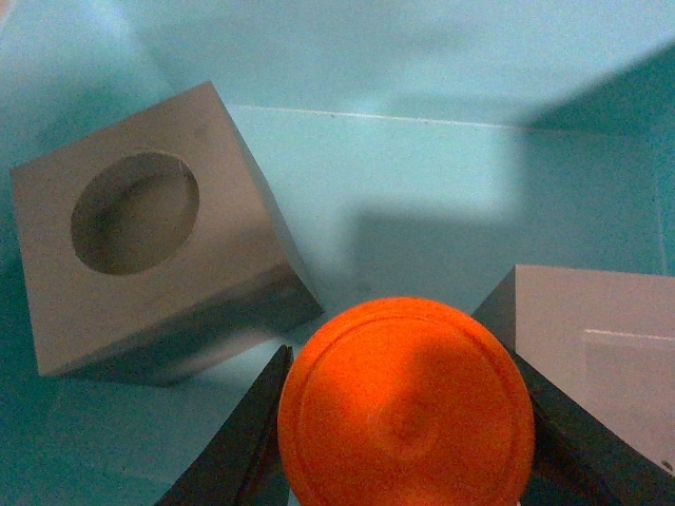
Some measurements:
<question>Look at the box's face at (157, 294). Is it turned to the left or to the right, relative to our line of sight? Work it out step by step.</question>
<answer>Normal (right, down, forward): (-0.08, -0.38, -0.92)
Result: left</answer>
